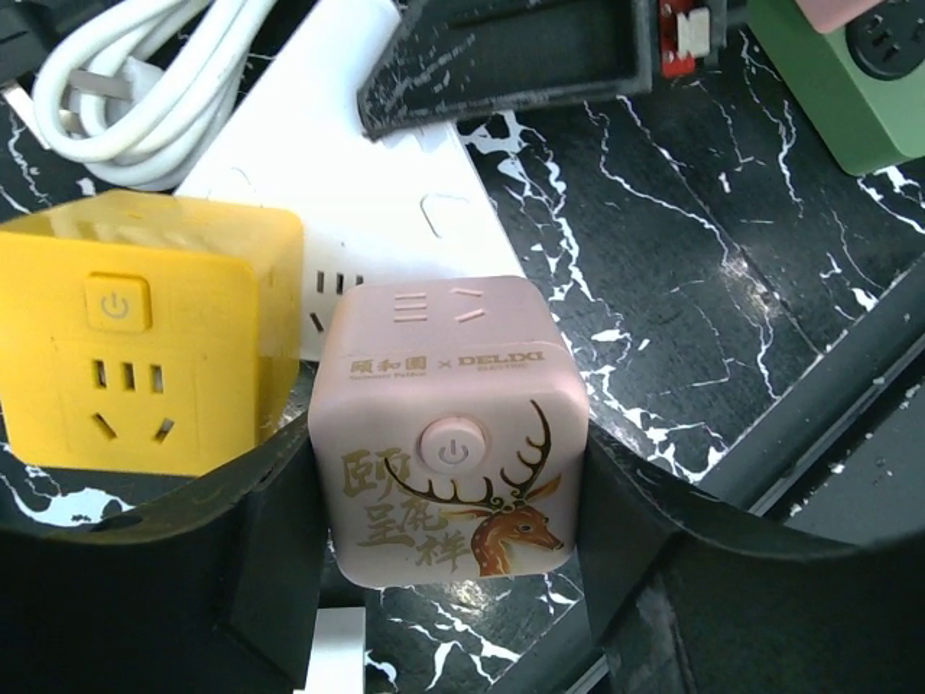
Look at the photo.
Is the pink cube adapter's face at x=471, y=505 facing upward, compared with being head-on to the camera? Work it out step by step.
Normal (right, down, forward): x=0.09, y=0.43, z=-0.90
Result: no

